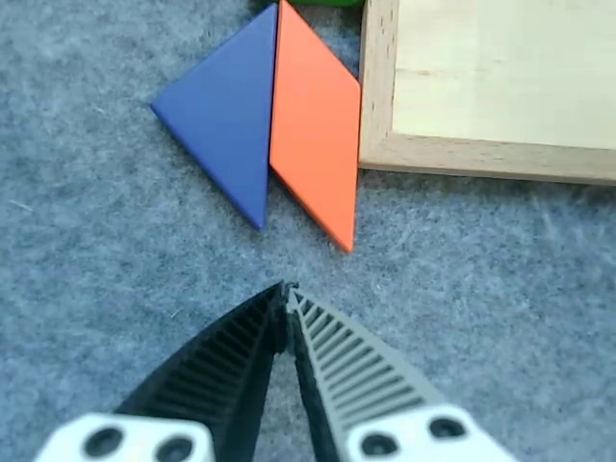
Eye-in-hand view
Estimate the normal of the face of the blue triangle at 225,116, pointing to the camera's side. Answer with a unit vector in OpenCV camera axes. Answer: [0.08, -0.04, -1.00]
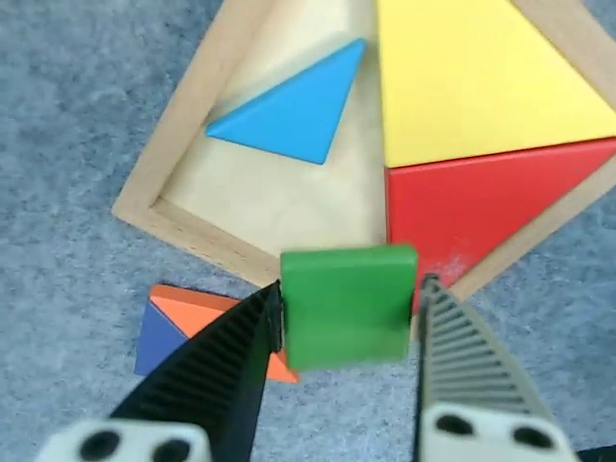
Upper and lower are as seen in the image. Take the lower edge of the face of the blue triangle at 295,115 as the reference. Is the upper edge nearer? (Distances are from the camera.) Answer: yep
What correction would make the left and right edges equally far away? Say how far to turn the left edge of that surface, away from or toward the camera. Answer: turn it toward the camera by 2°
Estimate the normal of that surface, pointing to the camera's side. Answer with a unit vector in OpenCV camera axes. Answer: [0.00, 0.58, -0.82]
